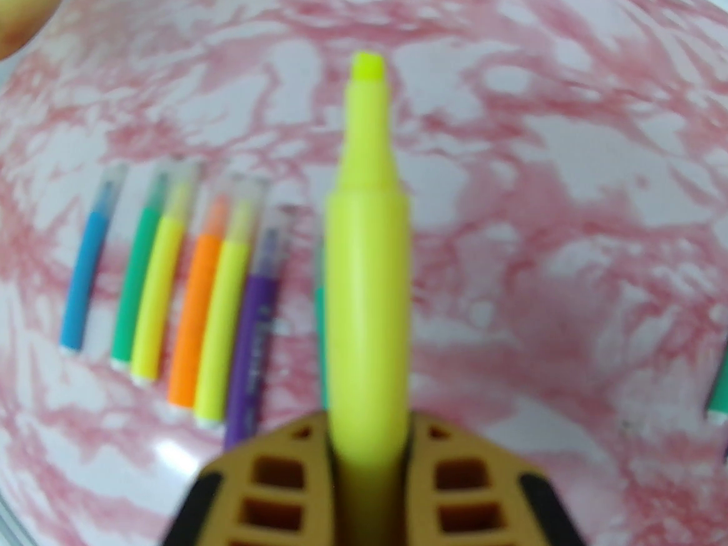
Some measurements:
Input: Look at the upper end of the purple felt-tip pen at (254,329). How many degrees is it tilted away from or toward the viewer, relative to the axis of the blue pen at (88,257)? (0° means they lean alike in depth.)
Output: Toward by 1°.
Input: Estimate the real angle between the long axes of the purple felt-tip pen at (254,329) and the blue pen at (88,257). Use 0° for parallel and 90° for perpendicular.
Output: 2°.
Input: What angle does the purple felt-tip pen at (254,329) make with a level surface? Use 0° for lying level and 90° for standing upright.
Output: 3°.
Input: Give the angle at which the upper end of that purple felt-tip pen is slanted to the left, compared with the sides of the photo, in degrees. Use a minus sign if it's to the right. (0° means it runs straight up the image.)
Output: -9
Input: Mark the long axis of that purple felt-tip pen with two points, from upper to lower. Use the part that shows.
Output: (279,204) and (238,452)
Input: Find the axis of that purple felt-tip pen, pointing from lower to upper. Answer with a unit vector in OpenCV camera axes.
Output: (0.12, -0.95, 0.29)
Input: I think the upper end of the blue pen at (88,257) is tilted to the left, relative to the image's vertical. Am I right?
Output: No.
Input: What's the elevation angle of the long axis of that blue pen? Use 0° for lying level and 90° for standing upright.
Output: 3°.
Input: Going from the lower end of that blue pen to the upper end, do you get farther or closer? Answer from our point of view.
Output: Farther.
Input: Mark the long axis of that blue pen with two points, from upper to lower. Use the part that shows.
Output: (119,163) and (68,353)
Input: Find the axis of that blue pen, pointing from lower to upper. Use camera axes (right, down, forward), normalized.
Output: (0.09, -0.95, 0.30)
